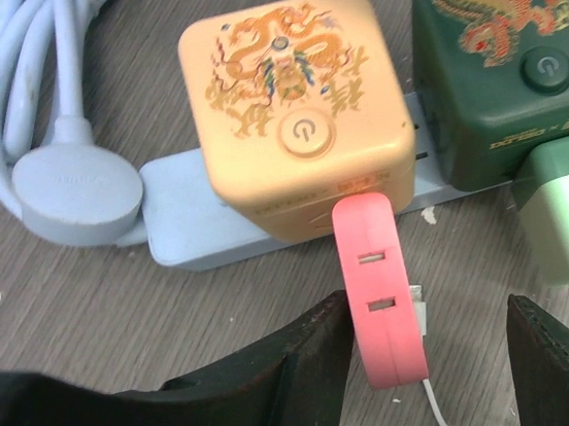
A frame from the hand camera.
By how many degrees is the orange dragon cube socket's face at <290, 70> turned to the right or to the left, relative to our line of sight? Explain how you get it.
Normal (right, down, forward): (-0.27, -0.27, -0.92)
Result: to the left by 16°
